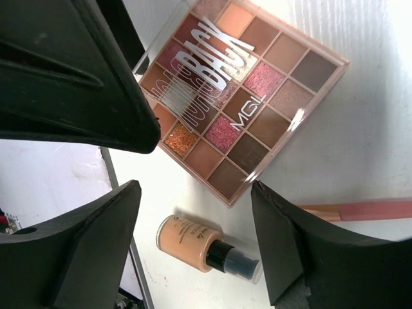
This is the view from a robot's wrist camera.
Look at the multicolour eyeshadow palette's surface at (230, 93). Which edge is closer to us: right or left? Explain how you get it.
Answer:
Normal (right, down, forward): [-0.32, -0.03, -0.95]
Result: The right edge.
